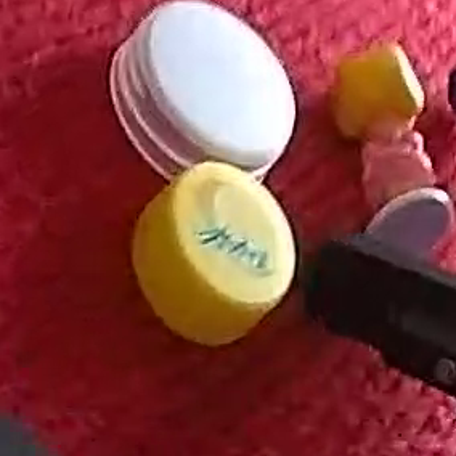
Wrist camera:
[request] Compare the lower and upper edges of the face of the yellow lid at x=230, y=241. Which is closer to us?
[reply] lower
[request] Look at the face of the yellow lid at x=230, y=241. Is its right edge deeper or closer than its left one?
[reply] deeper
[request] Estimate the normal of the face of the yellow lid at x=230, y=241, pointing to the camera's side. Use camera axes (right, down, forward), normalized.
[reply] x=0.57, y=-0.50, z=-0.65
